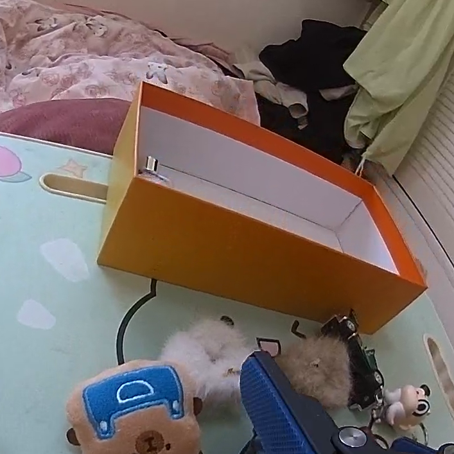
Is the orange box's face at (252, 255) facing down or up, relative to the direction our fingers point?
Down.

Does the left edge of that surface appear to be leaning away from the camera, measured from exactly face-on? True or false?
False.

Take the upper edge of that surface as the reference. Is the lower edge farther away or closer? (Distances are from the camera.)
Farther away.

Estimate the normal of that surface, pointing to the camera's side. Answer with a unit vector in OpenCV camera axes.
[0.13, 0.69, -0.71]

